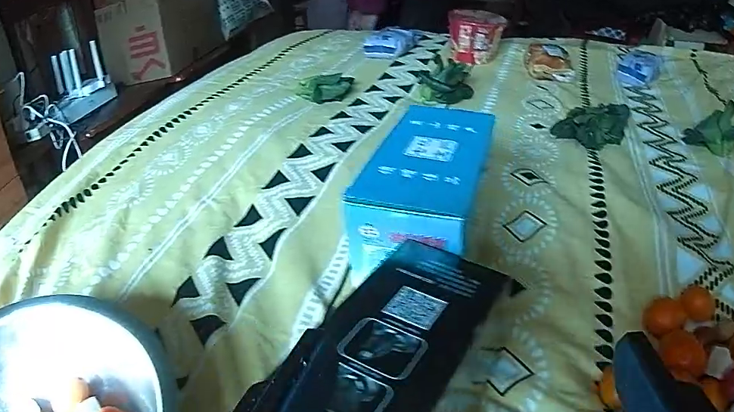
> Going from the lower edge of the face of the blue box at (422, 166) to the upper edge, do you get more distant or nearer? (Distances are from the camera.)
More distant
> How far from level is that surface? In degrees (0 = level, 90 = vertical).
2 degrees
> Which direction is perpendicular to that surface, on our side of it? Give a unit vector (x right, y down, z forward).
(-0.04, -0.83, -0.55)
